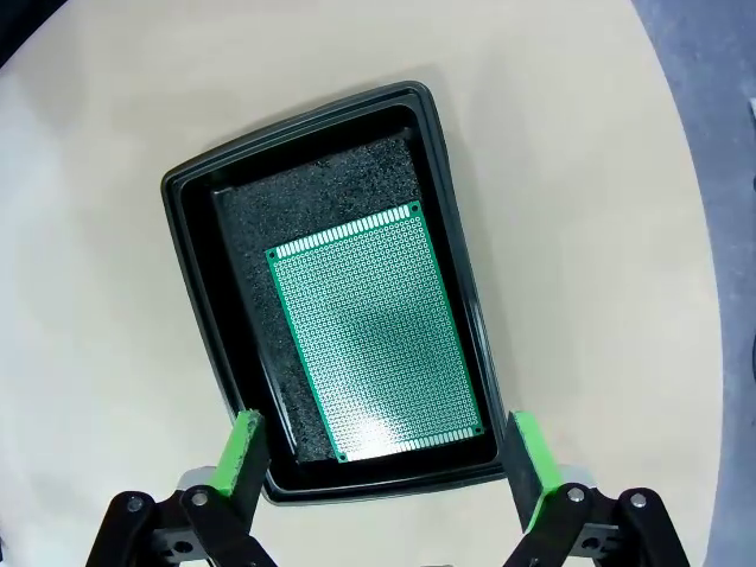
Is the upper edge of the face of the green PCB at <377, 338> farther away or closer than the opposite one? closer
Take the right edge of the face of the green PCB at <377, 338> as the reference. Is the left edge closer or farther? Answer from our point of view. farther
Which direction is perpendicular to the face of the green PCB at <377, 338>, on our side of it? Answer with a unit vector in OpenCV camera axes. x=-0.17, y=0.15, z=-0.97
